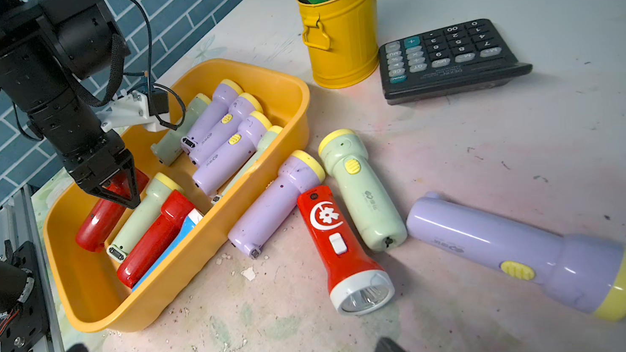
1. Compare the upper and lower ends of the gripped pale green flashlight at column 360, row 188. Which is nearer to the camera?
The lower end.
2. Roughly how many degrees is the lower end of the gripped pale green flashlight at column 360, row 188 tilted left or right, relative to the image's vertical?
28 degrees right.
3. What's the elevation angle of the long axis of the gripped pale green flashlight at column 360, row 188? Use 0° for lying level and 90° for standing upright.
4 degrees.
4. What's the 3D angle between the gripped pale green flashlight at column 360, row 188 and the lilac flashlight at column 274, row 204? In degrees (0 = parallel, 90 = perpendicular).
58 degrees.
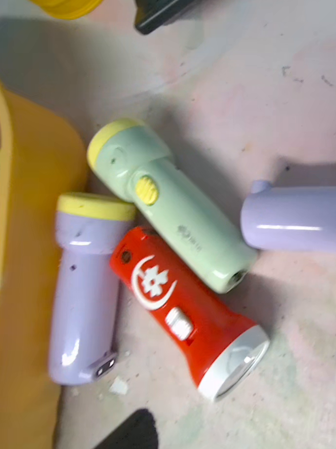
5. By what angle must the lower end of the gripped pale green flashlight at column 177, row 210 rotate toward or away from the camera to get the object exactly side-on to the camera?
Turn it 26 degrees away from the camera.
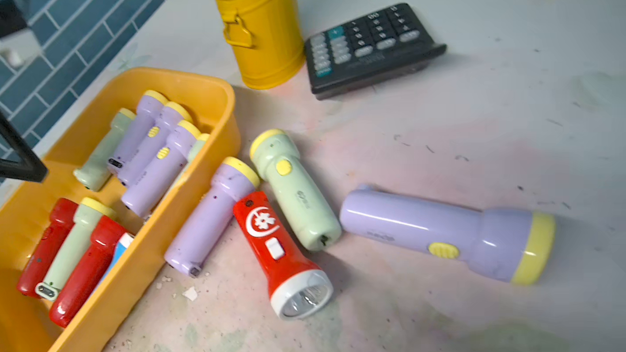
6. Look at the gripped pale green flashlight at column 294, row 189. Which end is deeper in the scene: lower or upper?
The upper end.
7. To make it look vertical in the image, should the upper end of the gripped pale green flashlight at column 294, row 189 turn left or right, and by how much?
Turn it 30 degrees right.
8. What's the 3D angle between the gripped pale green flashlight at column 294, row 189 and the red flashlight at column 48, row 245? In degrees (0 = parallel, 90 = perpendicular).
44 degrees.
